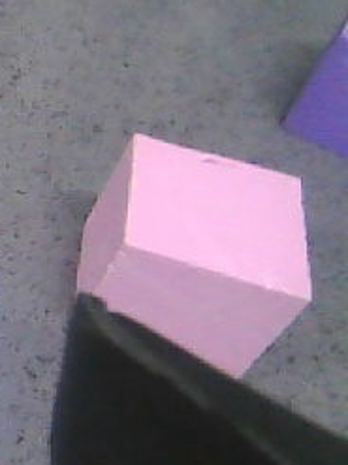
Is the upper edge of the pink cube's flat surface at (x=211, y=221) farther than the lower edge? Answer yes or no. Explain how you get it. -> Normal (right, down, forward): (0.36, -0.63, -0.69)
Result: Yes
